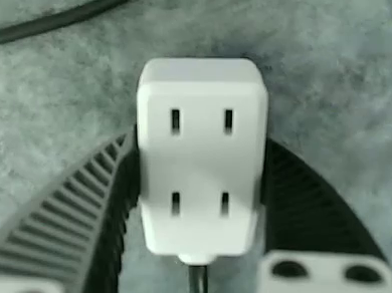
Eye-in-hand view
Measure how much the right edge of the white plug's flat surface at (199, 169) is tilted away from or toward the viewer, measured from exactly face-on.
Toward by 3°
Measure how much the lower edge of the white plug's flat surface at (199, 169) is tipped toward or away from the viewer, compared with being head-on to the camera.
Away by 30°
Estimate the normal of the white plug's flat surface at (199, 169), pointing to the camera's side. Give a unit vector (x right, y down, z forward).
x=-0.06, y=0.46, z=-0.88
